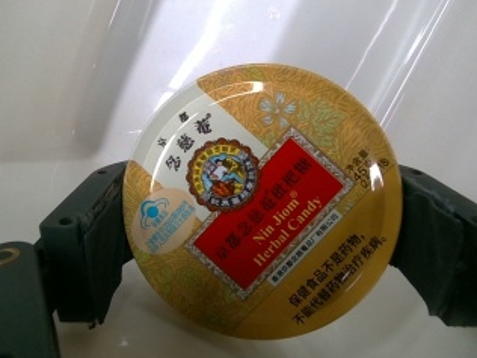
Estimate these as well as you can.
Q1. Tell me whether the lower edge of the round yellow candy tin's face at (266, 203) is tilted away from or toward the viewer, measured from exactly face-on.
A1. away

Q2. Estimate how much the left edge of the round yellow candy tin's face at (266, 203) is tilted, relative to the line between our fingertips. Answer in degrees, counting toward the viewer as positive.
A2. -3

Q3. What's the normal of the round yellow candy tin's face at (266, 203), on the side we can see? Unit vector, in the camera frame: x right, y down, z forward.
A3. (-0.01, 0.12, -0.99)

